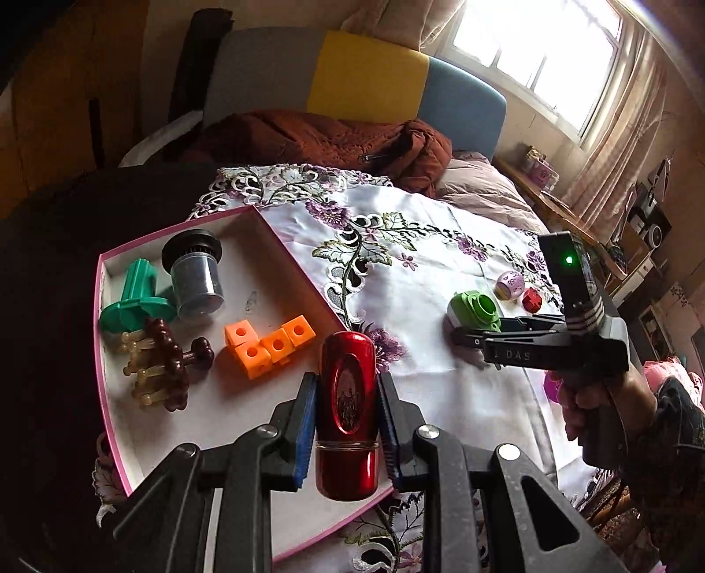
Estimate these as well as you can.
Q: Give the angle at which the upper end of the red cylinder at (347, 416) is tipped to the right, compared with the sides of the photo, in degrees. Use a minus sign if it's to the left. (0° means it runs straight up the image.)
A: 2
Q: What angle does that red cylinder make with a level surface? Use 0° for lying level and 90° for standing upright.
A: 17 deg
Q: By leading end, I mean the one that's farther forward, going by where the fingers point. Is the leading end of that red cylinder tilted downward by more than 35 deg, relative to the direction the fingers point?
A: no
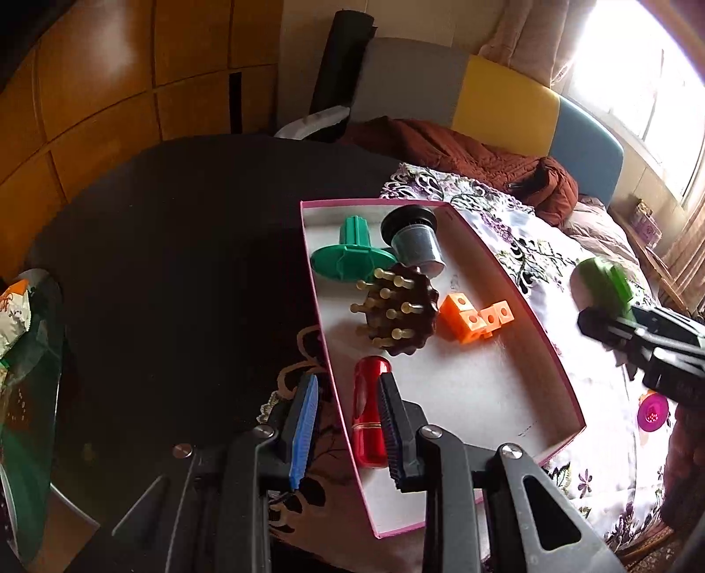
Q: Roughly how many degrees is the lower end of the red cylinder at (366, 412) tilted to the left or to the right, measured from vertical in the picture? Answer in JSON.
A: {"direction": "right", "degrees": 2}
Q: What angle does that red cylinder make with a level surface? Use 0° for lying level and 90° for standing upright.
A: 2 deg
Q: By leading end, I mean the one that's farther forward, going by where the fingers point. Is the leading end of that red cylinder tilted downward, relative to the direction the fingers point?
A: no
